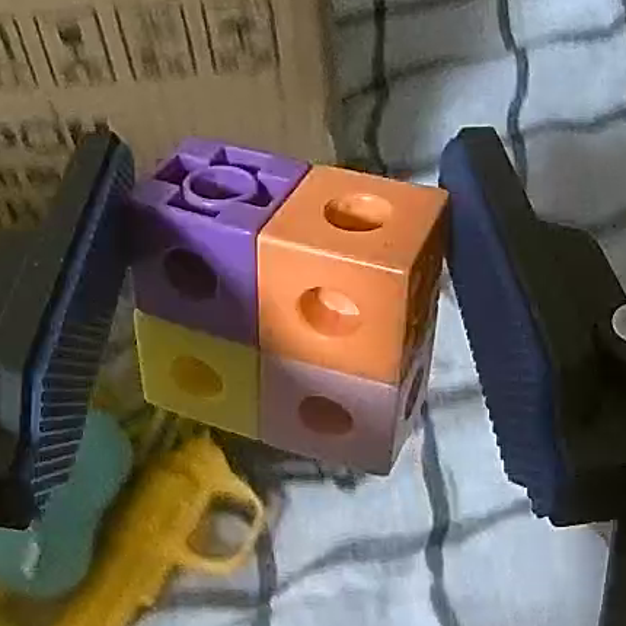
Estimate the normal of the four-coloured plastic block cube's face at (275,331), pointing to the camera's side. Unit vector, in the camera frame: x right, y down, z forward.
(-0.33, 0.65, -0.69)
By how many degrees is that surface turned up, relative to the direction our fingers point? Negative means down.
-4
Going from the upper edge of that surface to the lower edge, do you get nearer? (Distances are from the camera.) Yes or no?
No.
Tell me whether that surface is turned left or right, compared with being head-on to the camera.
Left.
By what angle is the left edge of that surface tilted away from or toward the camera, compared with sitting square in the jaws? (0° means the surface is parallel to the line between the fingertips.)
Away from the camera by 21 degrees.
